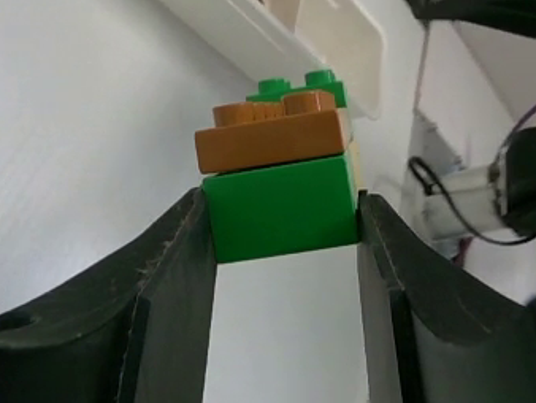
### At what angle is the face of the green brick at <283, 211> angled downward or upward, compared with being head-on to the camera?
down by 10°

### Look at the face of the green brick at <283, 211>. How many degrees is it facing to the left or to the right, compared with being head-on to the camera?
left by 6°

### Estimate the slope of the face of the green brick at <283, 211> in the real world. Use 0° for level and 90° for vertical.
60°

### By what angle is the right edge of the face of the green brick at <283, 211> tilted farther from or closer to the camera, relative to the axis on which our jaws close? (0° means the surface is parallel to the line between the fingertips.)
closer by 3°

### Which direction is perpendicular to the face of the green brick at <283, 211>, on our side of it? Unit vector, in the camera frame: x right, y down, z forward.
x=-0.13, y=0.15, z=-0.98

